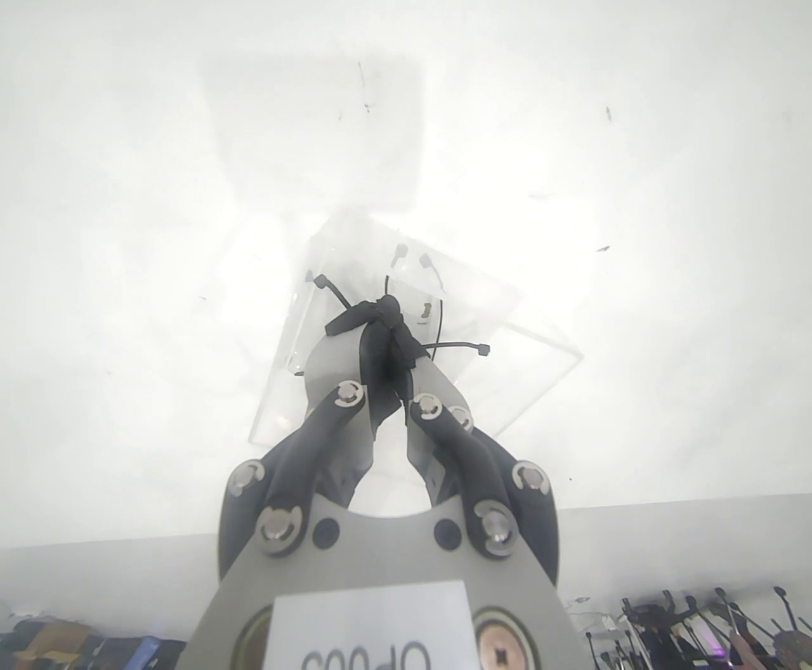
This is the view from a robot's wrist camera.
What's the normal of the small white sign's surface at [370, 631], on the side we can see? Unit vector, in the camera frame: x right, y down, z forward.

x=0.03, y=-0.87, z=-0.49

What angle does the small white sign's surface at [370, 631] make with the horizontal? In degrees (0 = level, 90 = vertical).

85 deg

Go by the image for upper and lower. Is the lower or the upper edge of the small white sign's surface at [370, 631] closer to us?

lower

